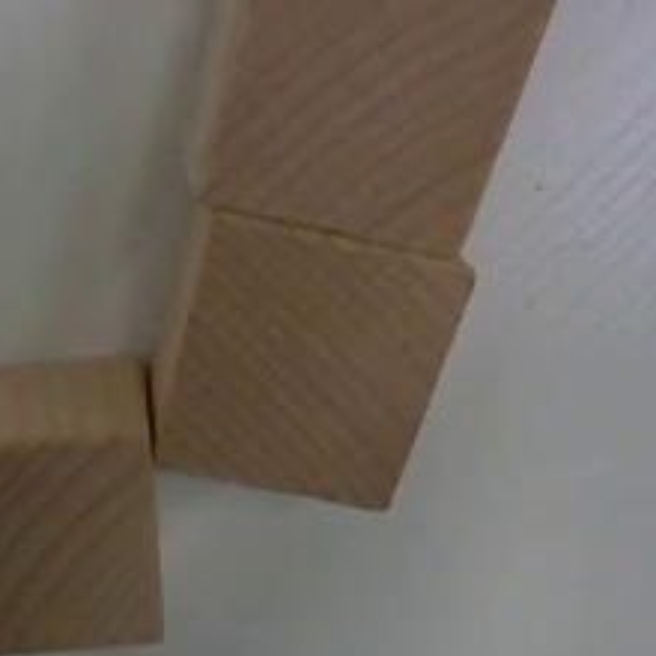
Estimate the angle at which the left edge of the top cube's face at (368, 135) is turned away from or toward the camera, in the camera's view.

toward by 10°

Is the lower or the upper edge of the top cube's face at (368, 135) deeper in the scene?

lower

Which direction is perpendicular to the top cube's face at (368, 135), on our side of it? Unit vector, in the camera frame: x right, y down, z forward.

x=0.14, y=0.30, z=-0.94

